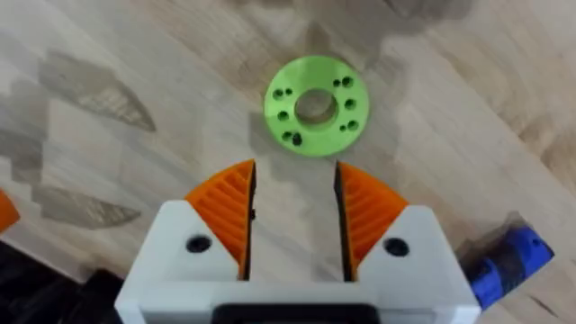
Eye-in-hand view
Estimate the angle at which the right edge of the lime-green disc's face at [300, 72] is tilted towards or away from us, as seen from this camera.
0°
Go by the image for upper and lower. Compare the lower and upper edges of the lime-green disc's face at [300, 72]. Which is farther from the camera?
Lower
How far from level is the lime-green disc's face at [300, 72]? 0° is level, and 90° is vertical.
1°
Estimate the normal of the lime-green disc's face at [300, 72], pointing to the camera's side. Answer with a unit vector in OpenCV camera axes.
(-0.03, 0.41, -0.91)
